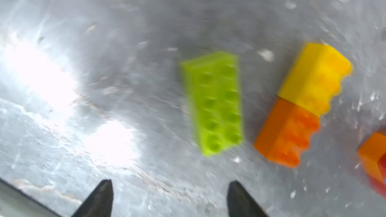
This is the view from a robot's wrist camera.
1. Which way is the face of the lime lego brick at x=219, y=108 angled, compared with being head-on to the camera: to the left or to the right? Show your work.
Normal (right, down, forward): (0.33, 0.39, -0.86)
Result: Right.
